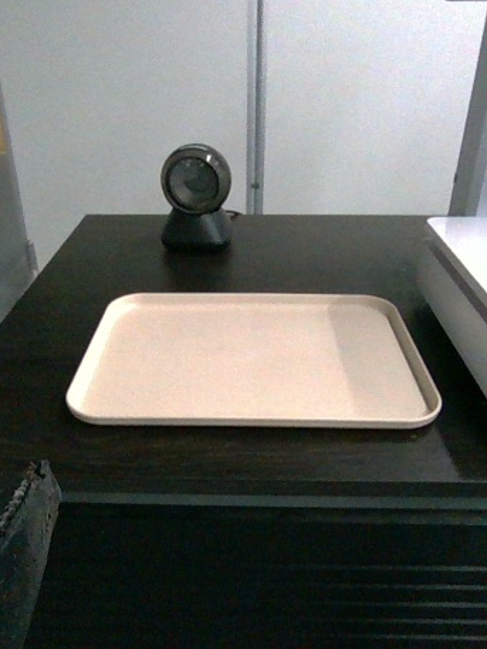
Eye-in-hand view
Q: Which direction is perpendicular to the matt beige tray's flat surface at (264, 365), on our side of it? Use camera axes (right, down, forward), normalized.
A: (-0.01, -0.88, -0.48)
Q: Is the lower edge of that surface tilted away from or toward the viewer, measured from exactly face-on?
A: toward
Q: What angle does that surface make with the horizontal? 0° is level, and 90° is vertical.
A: 0 degrees
